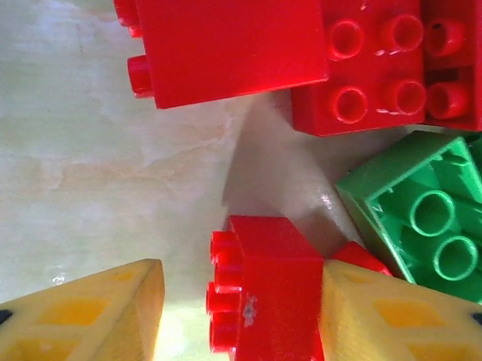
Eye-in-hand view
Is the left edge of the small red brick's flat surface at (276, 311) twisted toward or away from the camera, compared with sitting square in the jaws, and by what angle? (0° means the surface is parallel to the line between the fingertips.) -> 6 degrees toward
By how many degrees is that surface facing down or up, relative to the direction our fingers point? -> 25 degrees up
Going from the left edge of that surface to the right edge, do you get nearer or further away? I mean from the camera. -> further away
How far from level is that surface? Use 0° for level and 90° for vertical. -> 4 degrees
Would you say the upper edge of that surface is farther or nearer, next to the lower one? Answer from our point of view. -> nearer
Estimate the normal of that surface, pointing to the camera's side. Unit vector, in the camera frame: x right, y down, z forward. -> x=0.11, y=0.17, z=-0.98
